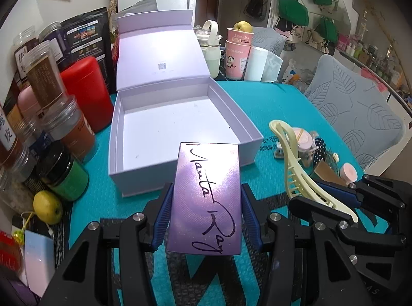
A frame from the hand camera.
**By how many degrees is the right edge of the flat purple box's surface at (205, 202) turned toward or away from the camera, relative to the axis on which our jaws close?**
0 degrees

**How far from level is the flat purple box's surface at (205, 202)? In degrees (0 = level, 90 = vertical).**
9 degrees

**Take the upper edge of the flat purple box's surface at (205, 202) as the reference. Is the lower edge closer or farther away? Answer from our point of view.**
closer

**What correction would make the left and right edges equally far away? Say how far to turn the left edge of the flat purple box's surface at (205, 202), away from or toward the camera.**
turn it away from the camera by 1 degree

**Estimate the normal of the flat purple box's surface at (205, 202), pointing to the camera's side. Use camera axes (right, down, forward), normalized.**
(0.02, -0.50, -0.86)

